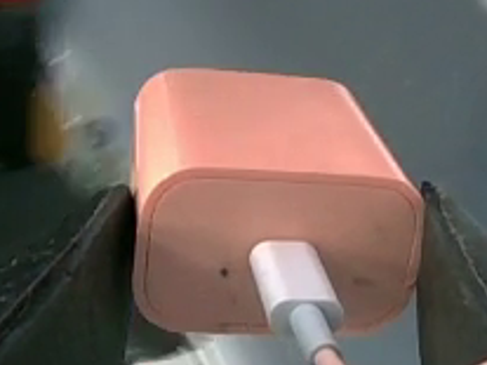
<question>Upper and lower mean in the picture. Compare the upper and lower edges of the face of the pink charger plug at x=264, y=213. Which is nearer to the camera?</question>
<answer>upper</answer>
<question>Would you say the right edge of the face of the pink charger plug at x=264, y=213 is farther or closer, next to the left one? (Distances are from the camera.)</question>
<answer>farther</answer>
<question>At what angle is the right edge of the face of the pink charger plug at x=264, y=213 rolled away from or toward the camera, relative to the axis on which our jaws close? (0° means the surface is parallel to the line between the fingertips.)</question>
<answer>11° away</answer>
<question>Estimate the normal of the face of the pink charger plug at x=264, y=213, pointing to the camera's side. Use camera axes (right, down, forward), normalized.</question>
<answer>[0.11, 0.38, -0.92]</answer>
